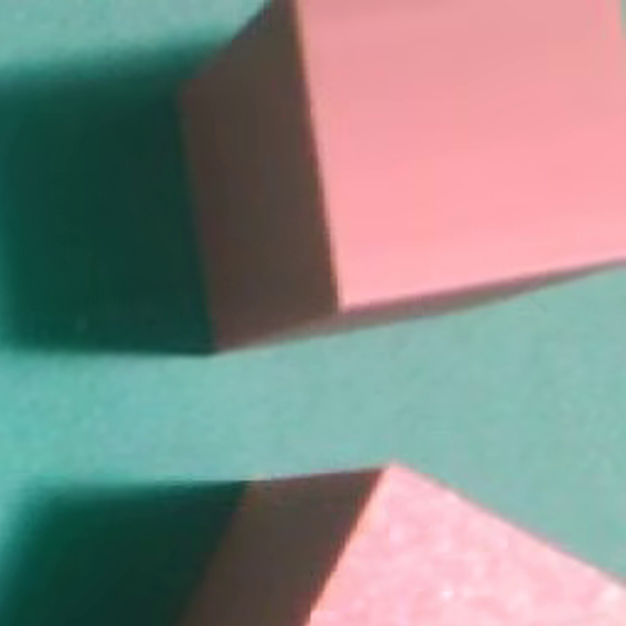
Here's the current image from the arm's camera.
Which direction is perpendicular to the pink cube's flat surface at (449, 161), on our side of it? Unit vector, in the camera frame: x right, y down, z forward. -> x=0.42, y=-0.15, z=-0.89
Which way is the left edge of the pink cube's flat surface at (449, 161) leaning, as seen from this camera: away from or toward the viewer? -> Toward.
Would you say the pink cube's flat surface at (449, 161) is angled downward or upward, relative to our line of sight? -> Up.
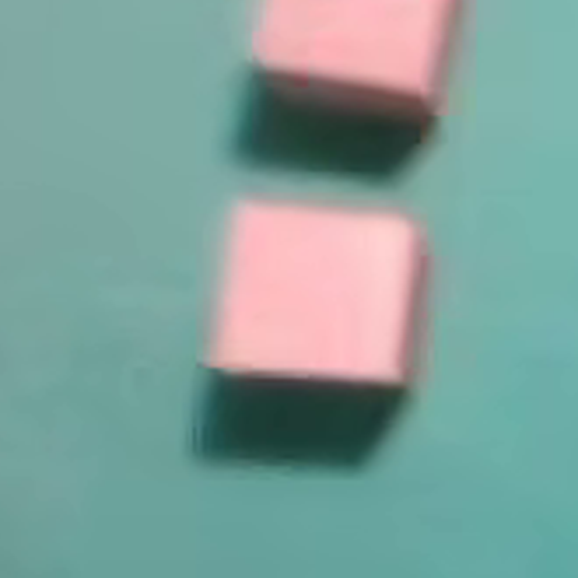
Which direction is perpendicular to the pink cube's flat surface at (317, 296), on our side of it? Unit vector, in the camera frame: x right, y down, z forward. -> x=-0.24, y=-0.17, z=-0.96
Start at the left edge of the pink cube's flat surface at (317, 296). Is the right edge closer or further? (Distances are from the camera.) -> Closer.
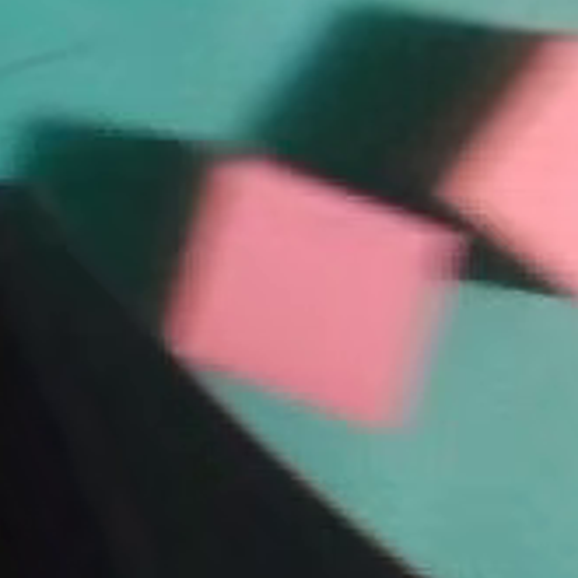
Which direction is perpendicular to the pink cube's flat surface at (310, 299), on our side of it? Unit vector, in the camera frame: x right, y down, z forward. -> x=0.05, y=0.16, z=-0.99
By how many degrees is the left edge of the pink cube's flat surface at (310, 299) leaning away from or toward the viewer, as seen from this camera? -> 3° toward.
